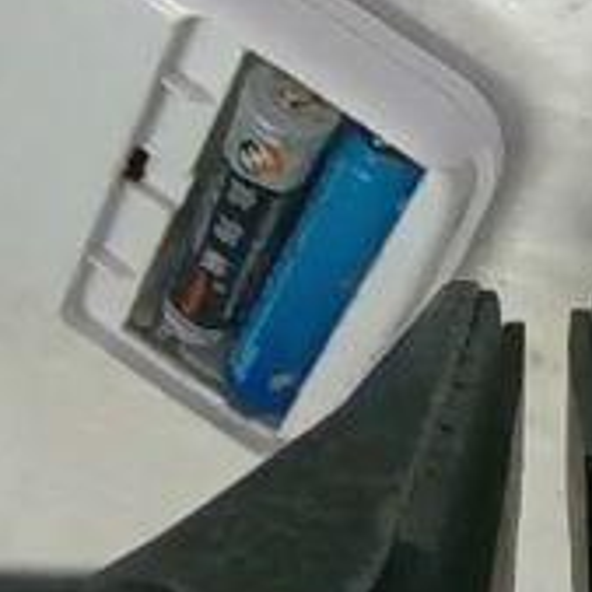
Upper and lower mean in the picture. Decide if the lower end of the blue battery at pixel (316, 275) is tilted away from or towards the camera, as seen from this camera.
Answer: Away from the camera.
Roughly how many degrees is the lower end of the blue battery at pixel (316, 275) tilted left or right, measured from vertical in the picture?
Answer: 27° left.
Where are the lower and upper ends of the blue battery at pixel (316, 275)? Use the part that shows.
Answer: (247, 412) and (383, 141)
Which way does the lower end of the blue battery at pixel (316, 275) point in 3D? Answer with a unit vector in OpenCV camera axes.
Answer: (-0.33, 0.68, 0.66)
